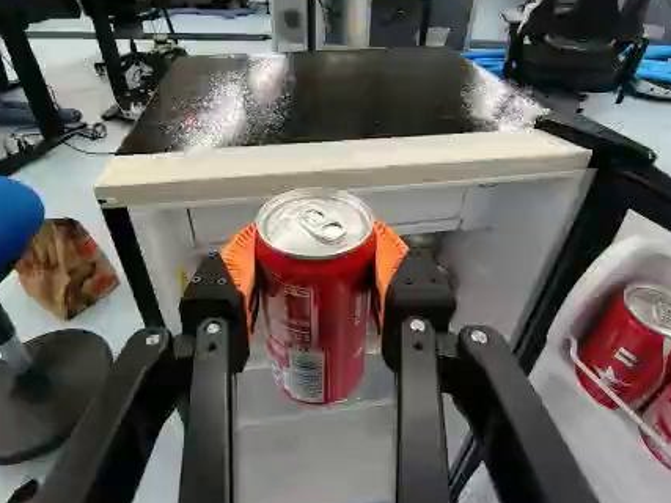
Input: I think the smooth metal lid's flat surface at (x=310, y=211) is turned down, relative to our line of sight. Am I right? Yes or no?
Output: No.
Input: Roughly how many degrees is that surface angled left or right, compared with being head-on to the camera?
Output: 1° right.
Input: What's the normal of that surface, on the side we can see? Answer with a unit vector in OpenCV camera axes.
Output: [0.05, -0.71, -0.71]
